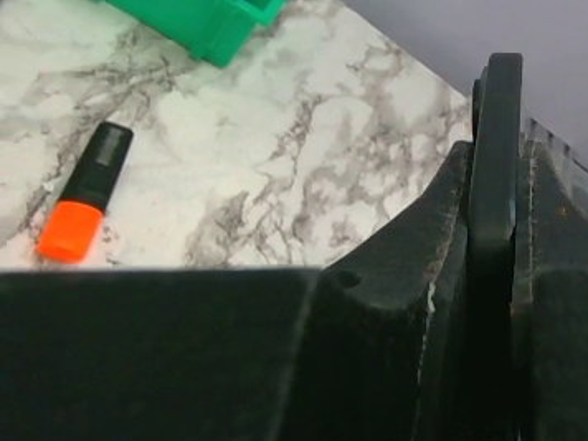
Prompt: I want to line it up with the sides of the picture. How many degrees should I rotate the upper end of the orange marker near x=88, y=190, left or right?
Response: turn it left by 24 degrees

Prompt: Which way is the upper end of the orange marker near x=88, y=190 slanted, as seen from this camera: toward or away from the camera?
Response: away

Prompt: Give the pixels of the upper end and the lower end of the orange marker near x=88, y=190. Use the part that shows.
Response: x=117, y=124 and x=57, y=260

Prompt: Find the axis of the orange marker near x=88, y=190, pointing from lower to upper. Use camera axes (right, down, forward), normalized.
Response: x=0.09, y=-0.82, z=0.57

